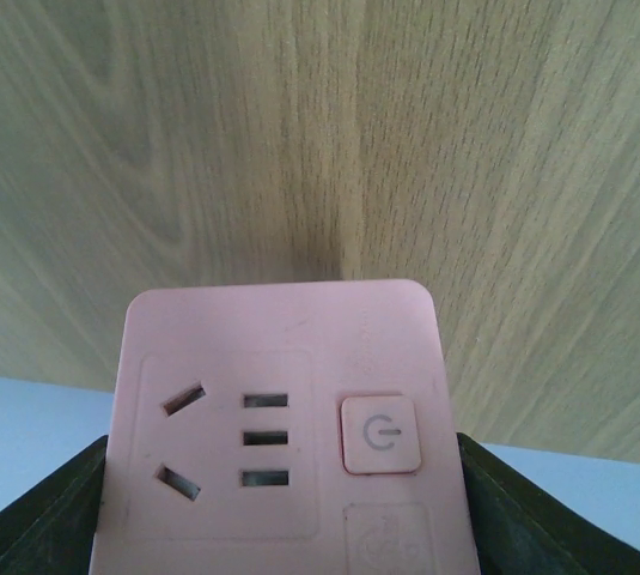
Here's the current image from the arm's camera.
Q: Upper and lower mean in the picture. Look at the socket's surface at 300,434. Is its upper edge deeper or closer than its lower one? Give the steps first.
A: Normal (right, down, forward): (0.02, -0.48, -0.88)
Result: deeper
